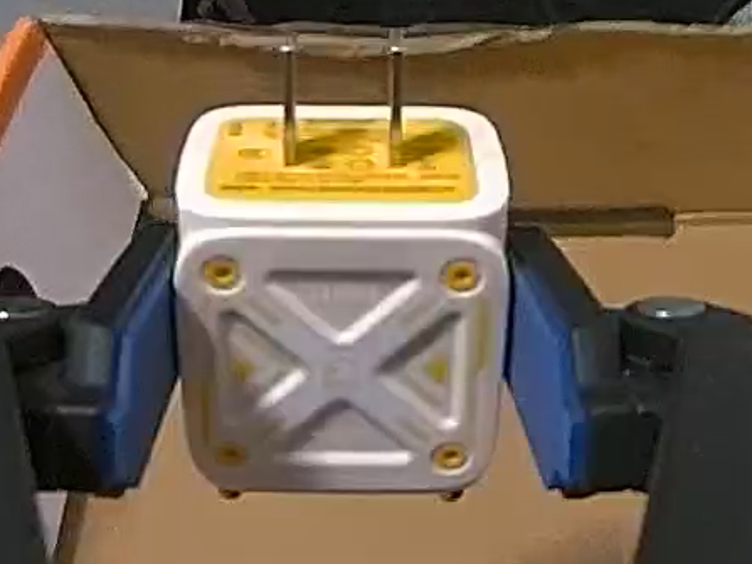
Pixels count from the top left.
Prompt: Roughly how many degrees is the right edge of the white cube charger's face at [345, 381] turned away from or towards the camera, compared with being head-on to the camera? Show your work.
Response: Normal (right, down, forward): [0.01, 0.46, -0.89]
Result: towards the camera by 1°

